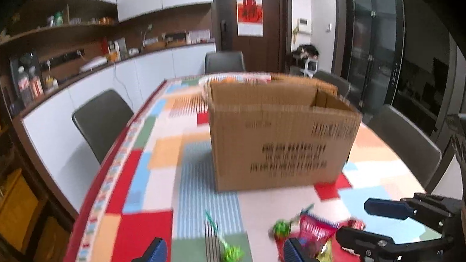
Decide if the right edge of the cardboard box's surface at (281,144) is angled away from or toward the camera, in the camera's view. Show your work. Normal (right, down, forward): x=0.10, y=0.49, z=-0.87
Result: away from the camera
